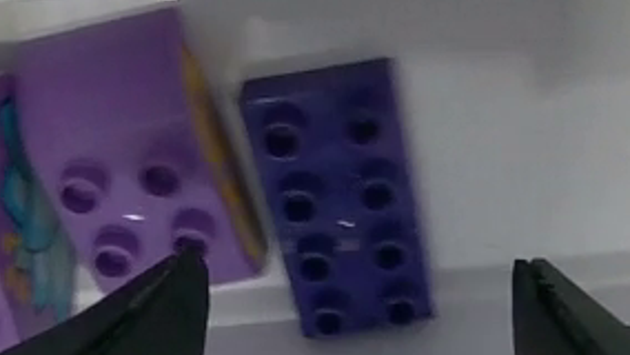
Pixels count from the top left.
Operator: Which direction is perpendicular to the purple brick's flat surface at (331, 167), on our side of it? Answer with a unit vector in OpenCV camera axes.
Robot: x=0.10, y=0.47, z=-0.88
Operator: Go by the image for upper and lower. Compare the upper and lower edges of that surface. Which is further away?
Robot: Lower
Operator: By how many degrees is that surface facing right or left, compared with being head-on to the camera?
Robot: 8° right
